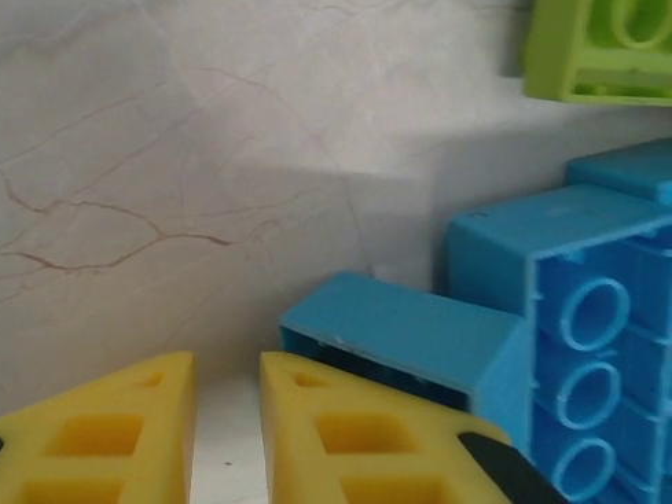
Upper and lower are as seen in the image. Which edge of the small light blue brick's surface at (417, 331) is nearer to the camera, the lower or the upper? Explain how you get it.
Normal (right, down, forward): (-0.07, -0.88, -0.48)
Result: The lower edge.
